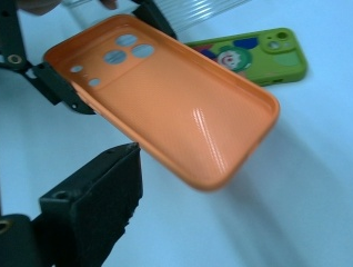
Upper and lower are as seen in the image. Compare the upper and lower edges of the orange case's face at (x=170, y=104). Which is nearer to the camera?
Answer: the lower edge
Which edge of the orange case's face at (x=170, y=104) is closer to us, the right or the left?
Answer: the right edge
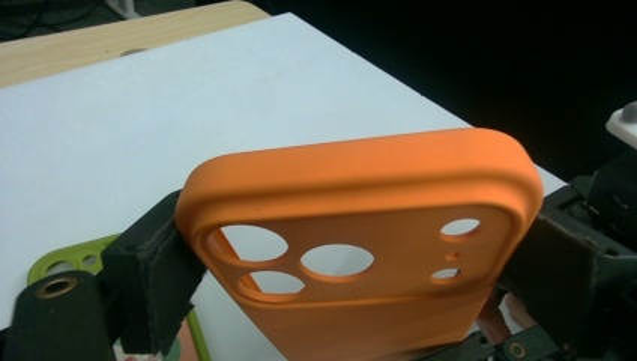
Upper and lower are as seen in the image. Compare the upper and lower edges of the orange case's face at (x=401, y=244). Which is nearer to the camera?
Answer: the upper edge
